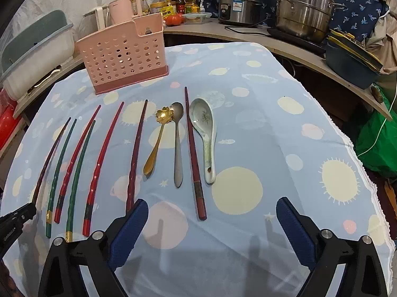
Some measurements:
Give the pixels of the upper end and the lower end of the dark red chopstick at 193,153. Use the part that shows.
185,86 and 203,220
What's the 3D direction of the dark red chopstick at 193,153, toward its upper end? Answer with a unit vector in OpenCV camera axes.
[-0.12, -0.76, 0.64]
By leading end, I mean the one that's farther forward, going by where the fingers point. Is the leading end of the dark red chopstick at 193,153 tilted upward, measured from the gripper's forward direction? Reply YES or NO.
YES
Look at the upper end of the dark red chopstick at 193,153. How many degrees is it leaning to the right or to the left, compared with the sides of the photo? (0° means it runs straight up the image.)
8 degrees to the left.
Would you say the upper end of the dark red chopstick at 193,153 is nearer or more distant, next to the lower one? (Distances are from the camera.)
More distant.
